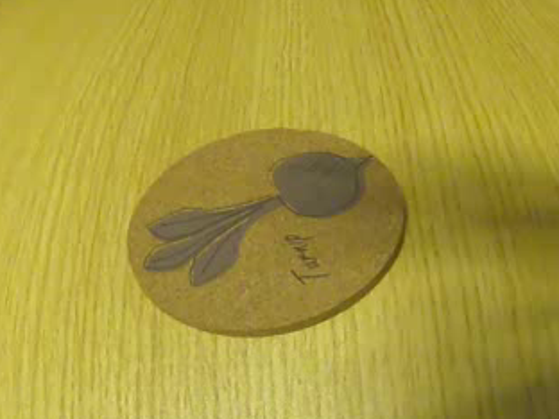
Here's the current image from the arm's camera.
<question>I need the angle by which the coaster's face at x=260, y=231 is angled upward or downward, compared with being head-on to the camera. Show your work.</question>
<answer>Normal (right, down, forward): (-0.14, -0.59, -0.80)
Result: Up by 34°</answer>
